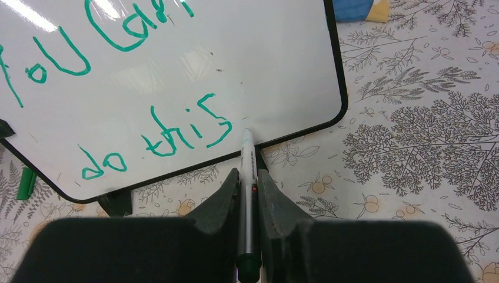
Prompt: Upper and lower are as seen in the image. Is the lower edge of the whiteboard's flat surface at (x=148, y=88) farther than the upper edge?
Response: yes

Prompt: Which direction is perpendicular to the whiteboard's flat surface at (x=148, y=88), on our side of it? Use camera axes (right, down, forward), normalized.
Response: x=0.02, y=0.51, z=-0.86

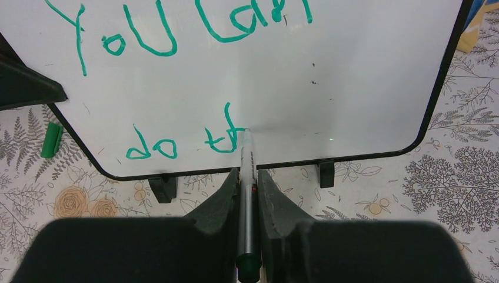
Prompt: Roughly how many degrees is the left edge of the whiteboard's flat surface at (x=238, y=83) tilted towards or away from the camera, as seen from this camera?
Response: 3 degrees away

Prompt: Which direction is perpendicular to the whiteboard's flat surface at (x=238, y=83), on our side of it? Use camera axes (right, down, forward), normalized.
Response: x=-0.01, y=0.62, z=-0.78

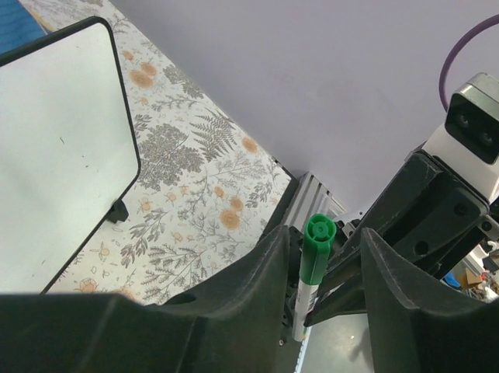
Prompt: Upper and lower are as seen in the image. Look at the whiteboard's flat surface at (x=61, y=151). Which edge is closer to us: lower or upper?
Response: upper

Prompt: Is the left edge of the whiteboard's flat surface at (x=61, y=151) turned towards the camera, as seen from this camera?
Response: yes

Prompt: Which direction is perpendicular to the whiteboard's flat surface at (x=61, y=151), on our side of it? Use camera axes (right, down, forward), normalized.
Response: x=0.97, y=0.20, z=-0.15

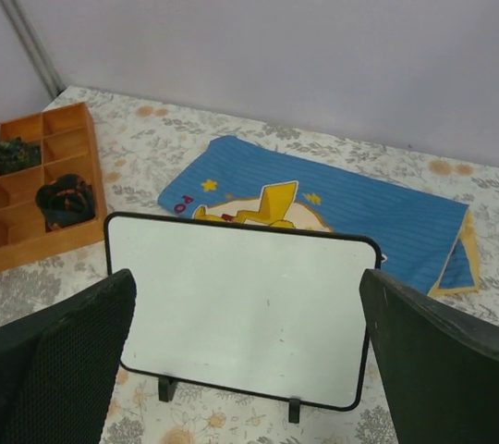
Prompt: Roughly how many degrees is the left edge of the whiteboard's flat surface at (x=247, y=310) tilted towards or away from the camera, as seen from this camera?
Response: 15 degrees away

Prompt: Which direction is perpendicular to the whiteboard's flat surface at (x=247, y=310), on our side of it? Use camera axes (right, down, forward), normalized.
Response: x=-0.23, y=0.30, z=-0.93

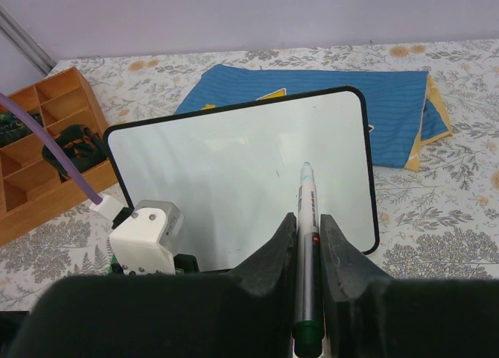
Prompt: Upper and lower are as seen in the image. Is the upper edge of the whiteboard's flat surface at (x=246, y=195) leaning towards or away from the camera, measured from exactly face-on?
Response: towards

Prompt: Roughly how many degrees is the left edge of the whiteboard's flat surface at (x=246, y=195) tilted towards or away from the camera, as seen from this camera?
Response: 12 degrees away

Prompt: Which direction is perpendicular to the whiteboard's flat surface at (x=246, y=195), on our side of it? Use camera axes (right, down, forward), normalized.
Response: x=-0.19, y=0.40, z=-0.90

